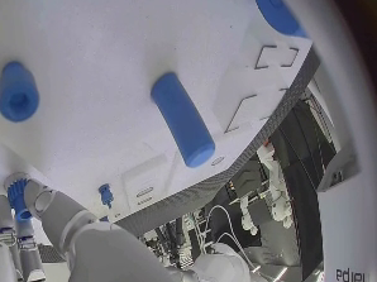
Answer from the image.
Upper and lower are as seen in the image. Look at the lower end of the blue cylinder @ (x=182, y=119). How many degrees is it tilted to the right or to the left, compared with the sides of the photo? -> to the right by 26°
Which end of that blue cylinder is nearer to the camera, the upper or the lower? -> the lower end
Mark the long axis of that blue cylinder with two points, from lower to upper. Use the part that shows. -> (x=202, y=164) and (x=159, y=77)
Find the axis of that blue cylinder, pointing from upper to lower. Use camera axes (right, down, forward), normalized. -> [0.44, 0.82, -0.36]
